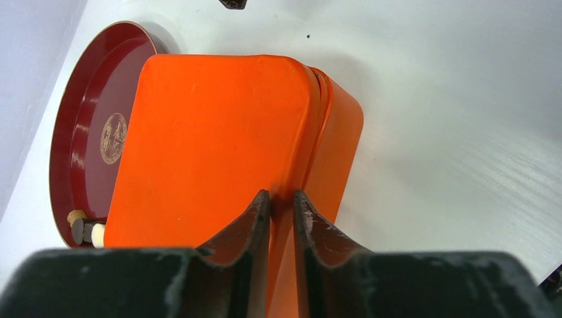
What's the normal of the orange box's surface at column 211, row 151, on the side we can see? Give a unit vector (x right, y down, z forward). (-0.56, -0.09, -0.82)
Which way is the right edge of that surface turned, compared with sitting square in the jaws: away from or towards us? Towards.
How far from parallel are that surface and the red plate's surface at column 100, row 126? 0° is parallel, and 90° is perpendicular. 2 deg.
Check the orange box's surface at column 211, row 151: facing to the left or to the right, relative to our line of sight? Left.
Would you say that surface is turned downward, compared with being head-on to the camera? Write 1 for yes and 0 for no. 0
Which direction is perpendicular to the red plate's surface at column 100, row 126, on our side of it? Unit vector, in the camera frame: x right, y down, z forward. (-0.56, -0.12, -0.82)
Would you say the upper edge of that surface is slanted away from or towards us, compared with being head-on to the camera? Away.
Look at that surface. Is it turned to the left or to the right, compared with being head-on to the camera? Left.
